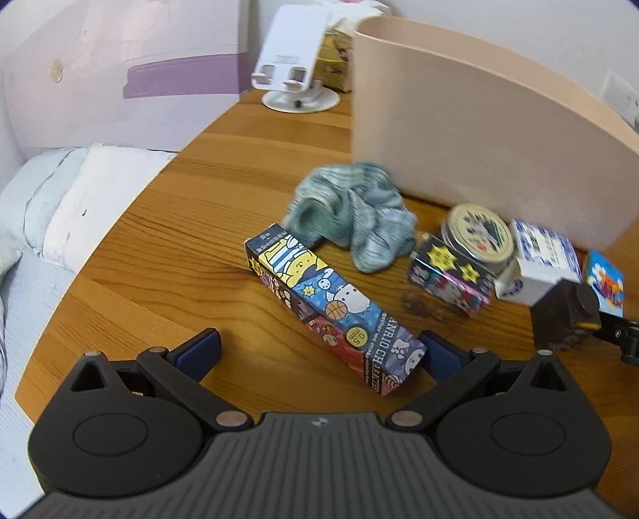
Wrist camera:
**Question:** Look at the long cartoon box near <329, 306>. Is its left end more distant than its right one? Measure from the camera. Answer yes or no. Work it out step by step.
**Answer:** Ends: left <253, 234>; right <407, 376>
Axis, right to left (right, down, forward): [-0.69, -0.59, 0.42]
Result: yes

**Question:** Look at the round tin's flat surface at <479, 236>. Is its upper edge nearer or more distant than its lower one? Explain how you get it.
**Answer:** Normal (right, down, forward): [0.04, -0.57, -0.82]
Result: more distant

